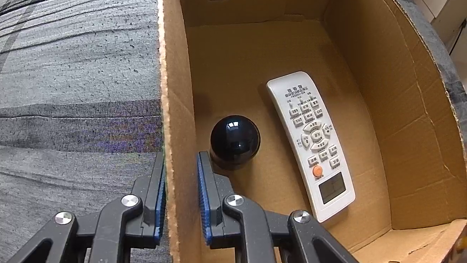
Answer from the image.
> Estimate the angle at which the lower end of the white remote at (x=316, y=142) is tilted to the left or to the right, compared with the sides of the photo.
right by 20°
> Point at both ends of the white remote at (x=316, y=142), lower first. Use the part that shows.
(x=338, y=215) and (x=284, y=72)
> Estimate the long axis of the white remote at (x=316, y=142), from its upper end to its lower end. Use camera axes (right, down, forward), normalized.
(0.35, 0.92, -0.16)
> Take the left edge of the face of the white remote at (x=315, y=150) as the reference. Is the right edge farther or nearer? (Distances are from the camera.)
farther
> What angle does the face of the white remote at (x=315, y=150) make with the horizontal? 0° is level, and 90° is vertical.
6°
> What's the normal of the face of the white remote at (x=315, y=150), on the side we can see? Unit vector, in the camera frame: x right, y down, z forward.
(0.17, -0.23, -0.96)
